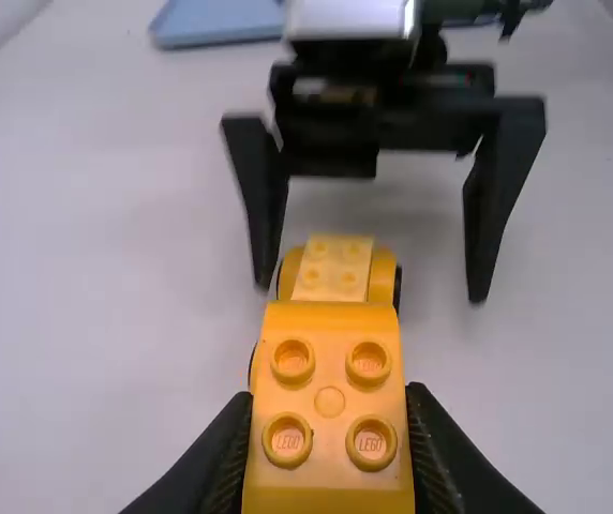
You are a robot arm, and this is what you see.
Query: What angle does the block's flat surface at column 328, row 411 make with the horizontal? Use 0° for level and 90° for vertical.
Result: 3°
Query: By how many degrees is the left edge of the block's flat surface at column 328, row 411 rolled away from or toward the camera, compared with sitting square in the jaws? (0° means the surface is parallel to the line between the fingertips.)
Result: away by 3°
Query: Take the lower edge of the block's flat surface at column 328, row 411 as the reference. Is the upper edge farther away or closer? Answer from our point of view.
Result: farther away
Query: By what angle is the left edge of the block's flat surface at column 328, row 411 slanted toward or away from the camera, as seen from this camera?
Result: away by 3°
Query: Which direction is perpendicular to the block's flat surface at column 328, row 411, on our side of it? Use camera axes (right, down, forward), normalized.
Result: [-0.09, -0.60, -0.79]
